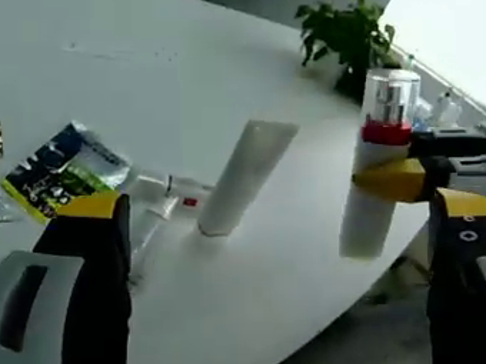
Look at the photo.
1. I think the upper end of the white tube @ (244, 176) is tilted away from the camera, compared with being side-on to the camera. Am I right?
No.
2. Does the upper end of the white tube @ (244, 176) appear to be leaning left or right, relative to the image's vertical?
Right.
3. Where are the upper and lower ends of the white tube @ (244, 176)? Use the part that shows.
(279, 116) and (209, 236)
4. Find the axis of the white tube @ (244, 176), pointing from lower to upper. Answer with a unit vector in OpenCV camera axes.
x=0.40, y=-0.70, z=-0.59
